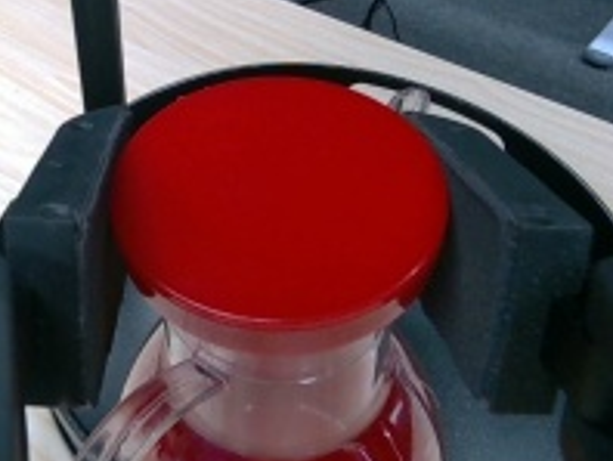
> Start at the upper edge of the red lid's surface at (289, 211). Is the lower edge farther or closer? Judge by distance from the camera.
closer
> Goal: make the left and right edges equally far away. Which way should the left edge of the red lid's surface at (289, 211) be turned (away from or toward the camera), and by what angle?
turn it 4 deg away from the camera
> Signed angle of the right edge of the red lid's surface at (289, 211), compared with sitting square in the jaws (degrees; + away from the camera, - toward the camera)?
-3
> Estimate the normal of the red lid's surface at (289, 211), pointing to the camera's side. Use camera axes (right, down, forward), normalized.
[0.07, -0.61, -0.79]
